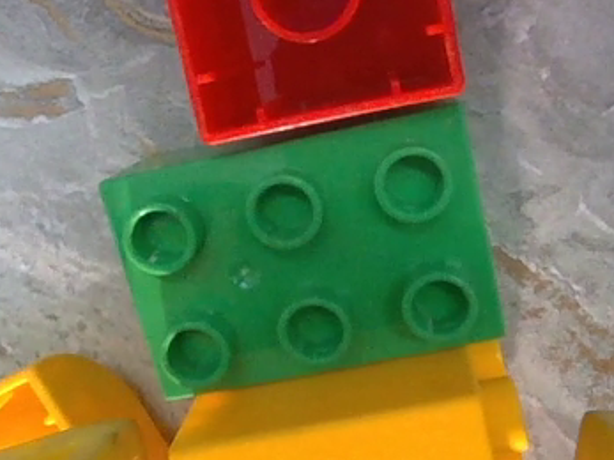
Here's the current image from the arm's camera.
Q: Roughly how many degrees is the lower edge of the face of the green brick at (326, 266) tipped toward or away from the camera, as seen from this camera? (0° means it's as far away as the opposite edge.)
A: 19° away
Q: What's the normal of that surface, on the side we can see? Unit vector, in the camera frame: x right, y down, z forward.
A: x=-0.10, y=0.28, z=-0.95
